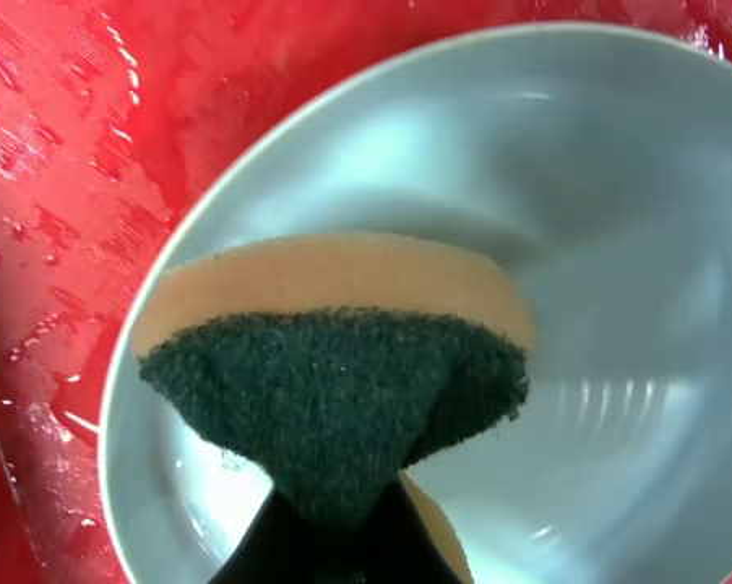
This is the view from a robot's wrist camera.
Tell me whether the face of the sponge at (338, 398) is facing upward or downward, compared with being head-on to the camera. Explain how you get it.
Normal (right, down, forward): (0.07, 0.12, -0.99)
Result: Downward

